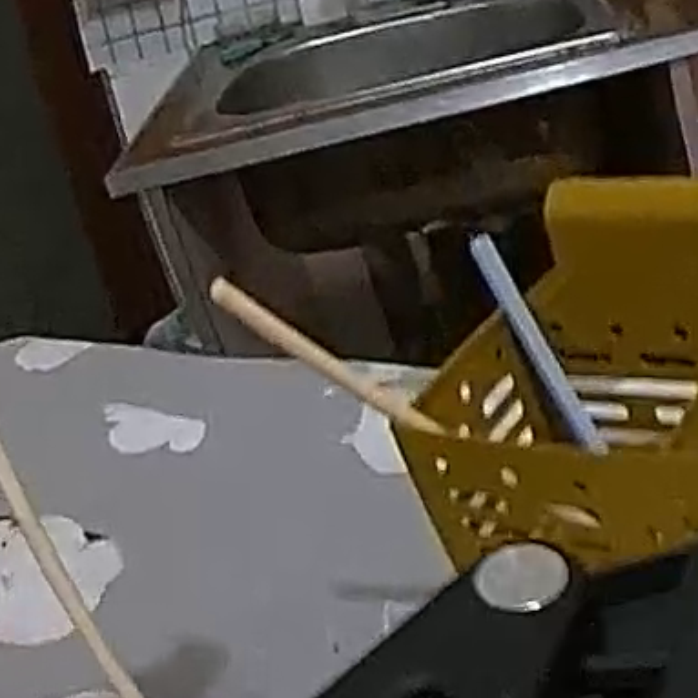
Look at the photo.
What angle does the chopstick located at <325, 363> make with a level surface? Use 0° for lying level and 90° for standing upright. 55 degrees
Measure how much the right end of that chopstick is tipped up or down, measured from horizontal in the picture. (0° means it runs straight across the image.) down by 33 degrees
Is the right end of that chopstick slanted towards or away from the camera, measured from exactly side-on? away from the camera
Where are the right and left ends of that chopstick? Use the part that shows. <444, 437> and <210, 284>
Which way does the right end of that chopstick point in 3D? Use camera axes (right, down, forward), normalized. [0.78, 0.47, 0.42]
